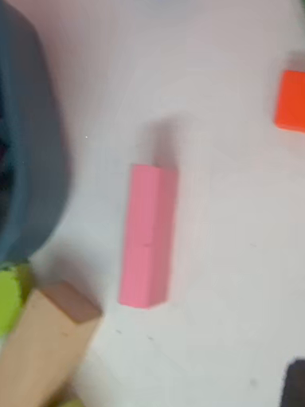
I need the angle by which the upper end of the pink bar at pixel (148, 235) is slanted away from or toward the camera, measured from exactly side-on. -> 4 deg toward
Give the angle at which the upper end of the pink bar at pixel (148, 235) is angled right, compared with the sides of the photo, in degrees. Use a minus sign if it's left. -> 5
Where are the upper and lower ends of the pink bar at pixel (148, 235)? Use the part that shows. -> (154, 166) and (142, 308)
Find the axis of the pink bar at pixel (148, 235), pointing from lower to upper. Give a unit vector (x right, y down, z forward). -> (0.09, -1.00, -0.02)
